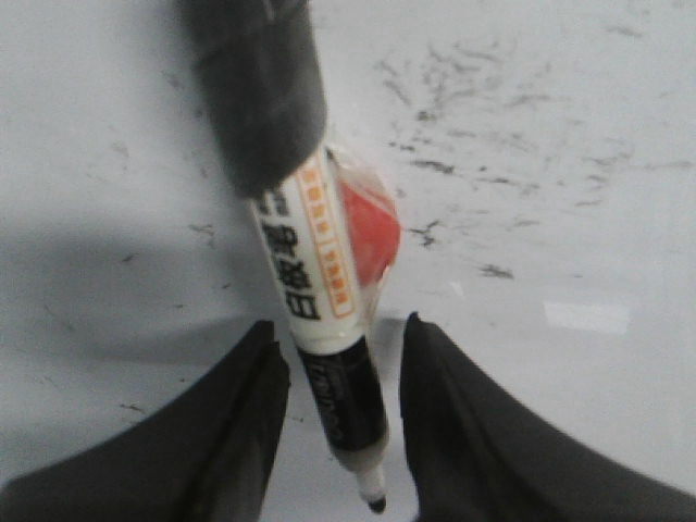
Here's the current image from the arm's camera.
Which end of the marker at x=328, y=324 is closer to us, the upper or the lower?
Upper.
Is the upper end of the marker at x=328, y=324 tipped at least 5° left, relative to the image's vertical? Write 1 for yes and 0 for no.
1
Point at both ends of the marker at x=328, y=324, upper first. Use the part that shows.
x=285, y=156 and x=377, y=512
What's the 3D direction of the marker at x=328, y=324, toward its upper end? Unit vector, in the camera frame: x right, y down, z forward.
[-0.19, -0.84, -0.51]
